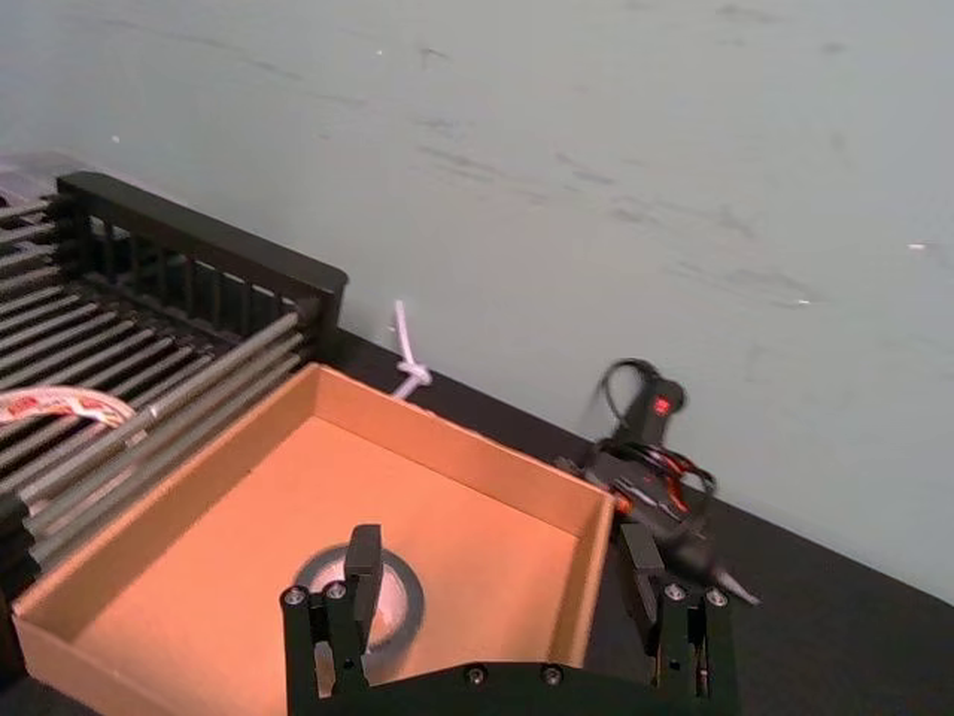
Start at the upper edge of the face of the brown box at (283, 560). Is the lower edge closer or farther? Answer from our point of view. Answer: closer
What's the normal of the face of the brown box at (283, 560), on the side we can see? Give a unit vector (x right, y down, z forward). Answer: (0.25, -0.81, -0.52)
